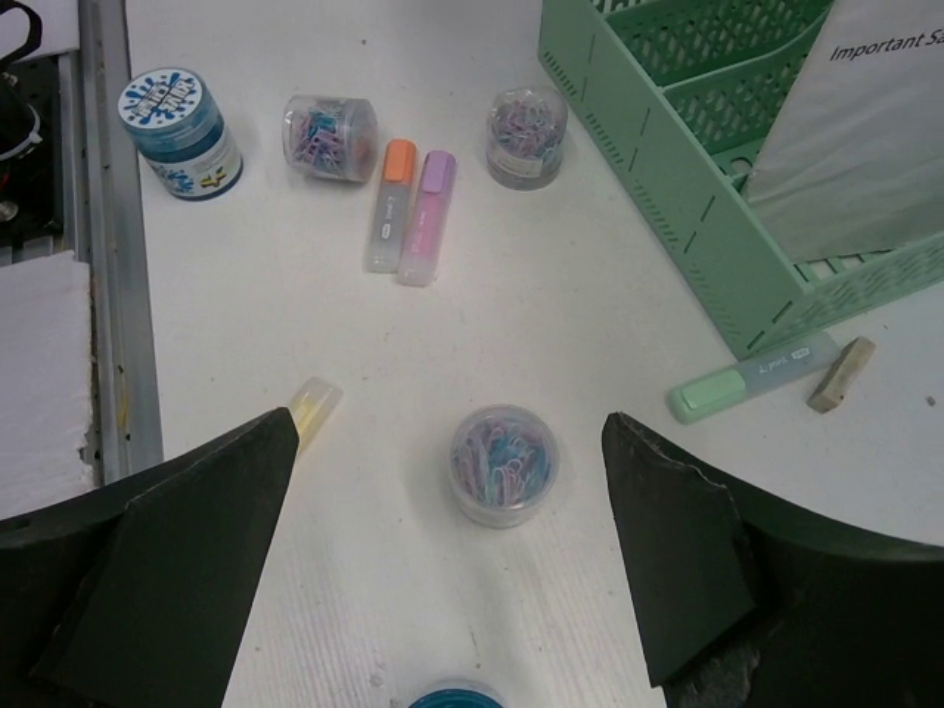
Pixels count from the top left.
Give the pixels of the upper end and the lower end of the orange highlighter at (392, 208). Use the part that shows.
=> (403, 139) and (380, 273)
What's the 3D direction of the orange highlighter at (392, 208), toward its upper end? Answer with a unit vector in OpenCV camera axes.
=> [0.09, -0.92, 0.37]
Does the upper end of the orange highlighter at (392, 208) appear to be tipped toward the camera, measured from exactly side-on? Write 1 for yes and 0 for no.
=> 0
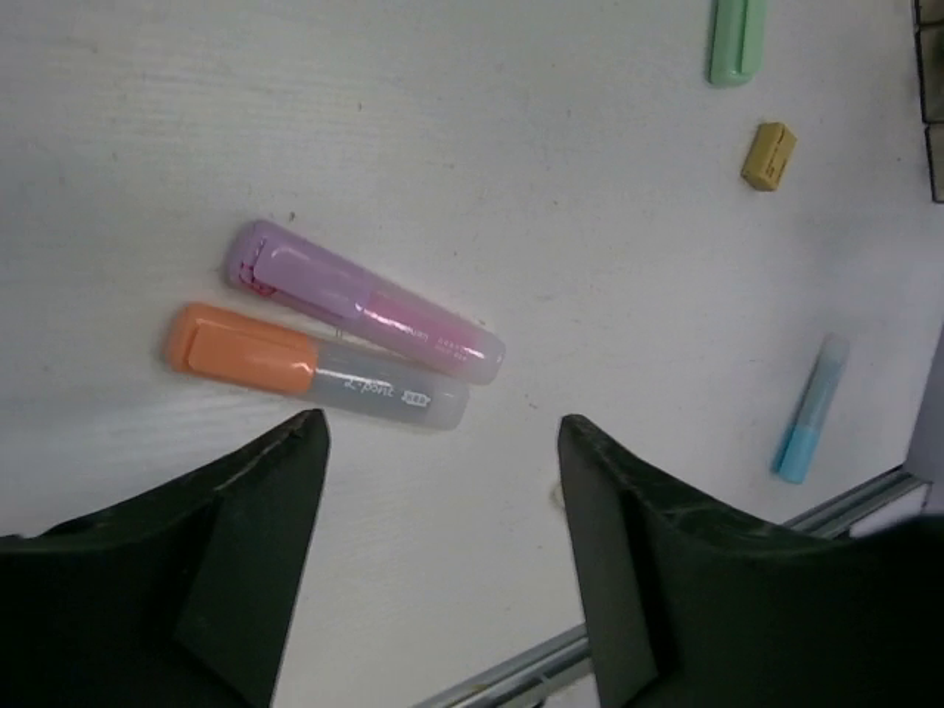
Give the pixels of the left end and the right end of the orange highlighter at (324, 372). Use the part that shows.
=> (169, 332) and (465, 408)
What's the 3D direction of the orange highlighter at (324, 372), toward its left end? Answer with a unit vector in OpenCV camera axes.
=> [-0.70, -0.24, -0.68]
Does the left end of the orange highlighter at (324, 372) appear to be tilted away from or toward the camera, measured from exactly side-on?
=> toward
